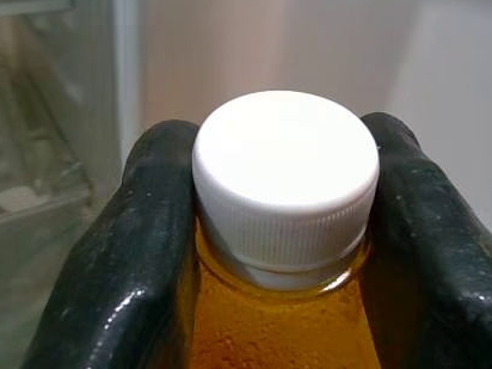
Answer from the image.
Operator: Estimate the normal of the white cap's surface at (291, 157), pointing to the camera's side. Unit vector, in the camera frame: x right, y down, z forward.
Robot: (0.02, -0.68, -0.73)
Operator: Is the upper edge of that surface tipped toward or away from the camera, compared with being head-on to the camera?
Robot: Away.
